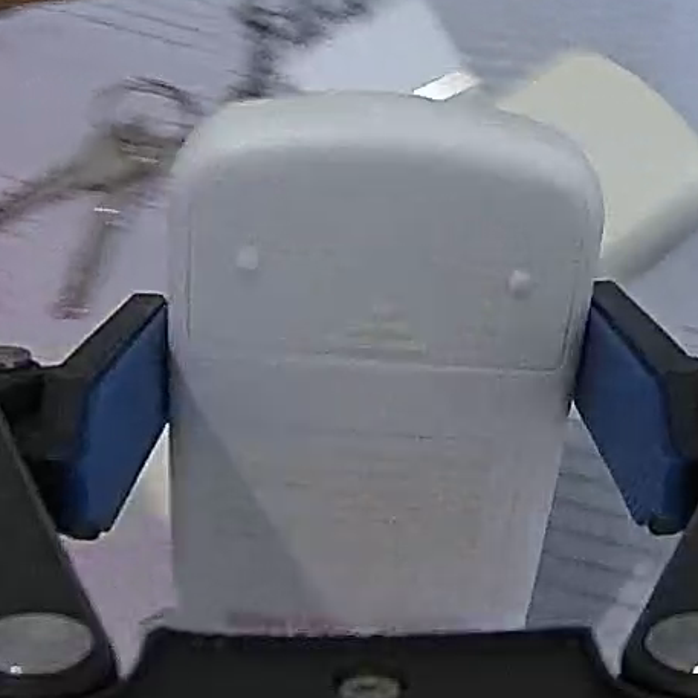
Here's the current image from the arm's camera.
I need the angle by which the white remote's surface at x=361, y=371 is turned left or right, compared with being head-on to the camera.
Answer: left by 2°
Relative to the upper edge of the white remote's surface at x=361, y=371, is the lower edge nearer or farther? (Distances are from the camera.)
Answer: farther
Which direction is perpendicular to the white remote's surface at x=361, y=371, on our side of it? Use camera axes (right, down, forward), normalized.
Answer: (-0.04, 0.44, -0.90)
